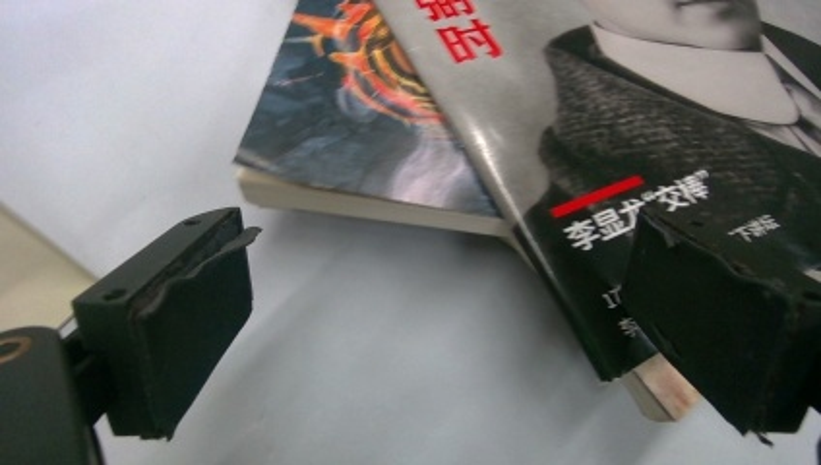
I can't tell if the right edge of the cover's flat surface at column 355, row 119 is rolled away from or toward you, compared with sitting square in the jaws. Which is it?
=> away
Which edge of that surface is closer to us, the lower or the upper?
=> lower
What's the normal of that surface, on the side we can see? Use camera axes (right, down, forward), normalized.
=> x=0.16, y=-0.47, z=-0.87
